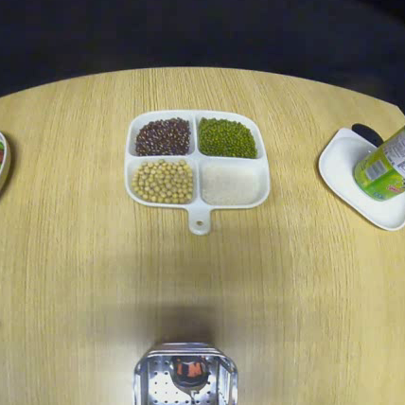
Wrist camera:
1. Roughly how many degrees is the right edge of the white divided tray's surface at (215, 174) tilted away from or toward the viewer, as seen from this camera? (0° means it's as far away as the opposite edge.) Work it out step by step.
Normal (right, down, forward): (0.04, -0.44, -0.90)
Result: 5° away from the viewer
